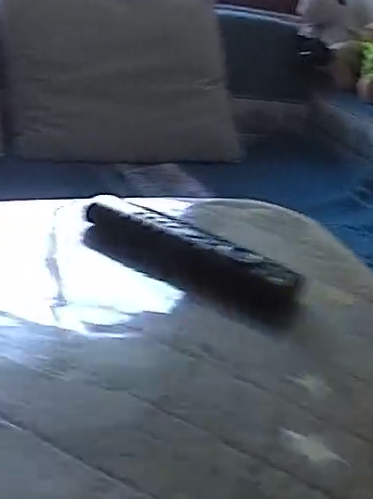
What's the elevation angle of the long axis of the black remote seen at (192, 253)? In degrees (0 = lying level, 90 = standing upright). 0°
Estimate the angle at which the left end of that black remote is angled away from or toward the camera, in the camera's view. 24° away
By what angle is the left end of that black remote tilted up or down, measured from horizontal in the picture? 24° up
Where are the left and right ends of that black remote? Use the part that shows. (87, 209) and (295, 300)
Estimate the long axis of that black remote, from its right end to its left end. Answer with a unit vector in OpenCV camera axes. (-0.85, -0.34, 0.41)
